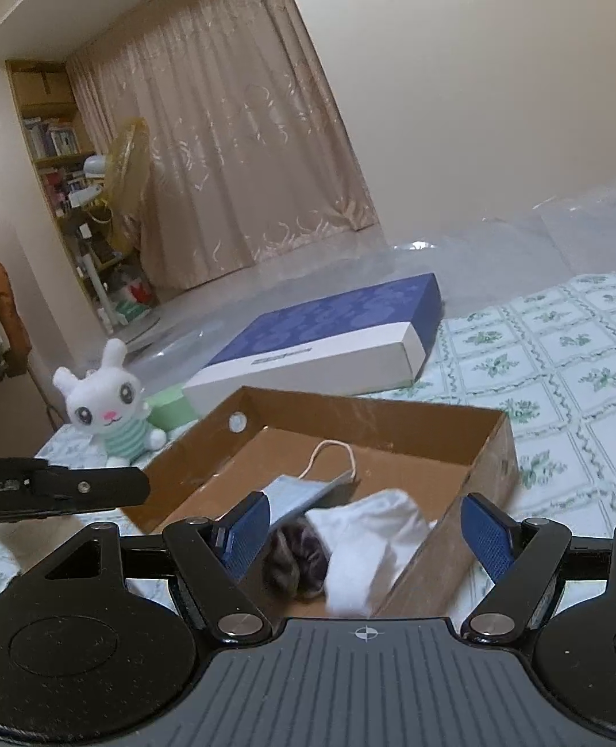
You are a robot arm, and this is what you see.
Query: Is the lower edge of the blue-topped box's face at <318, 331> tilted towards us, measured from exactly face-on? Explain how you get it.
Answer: Normal (right, down, forward): (-0.38, -0.85, -0.38)
Result: Yes
